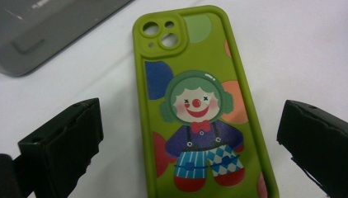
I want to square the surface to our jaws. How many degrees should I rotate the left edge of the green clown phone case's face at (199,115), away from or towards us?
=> turn it 2 degrees towards us
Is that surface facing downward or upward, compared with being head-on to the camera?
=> up
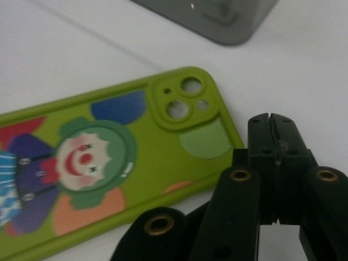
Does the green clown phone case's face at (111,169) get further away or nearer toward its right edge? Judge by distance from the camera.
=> nearer
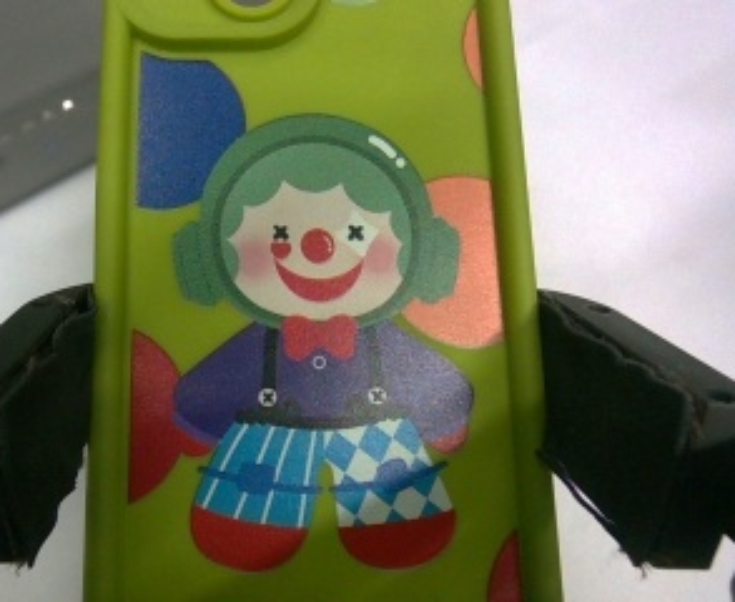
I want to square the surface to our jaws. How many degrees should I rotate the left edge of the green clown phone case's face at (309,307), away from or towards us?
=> 0 degrees
